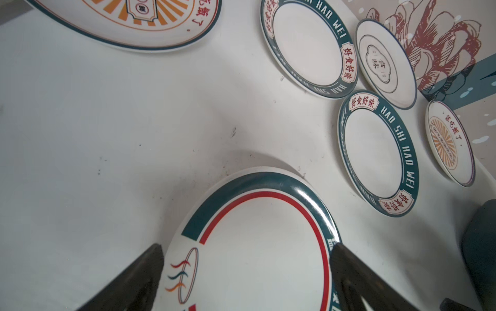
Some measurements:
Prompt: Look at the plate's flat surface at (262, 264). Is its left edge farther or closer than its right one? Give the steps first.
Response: Normal (right, down, forward): [0.42, -0.21, -0.88]
Result: closer

